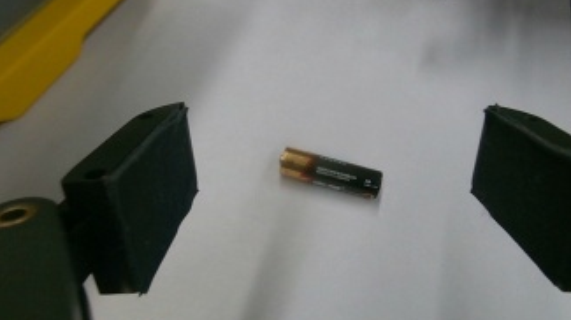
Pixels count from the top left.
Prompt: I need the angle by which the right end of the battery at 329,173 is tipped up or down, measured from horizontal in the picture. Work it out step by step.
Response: Ends: right 380,187; left 278,160
Result: 15° down.

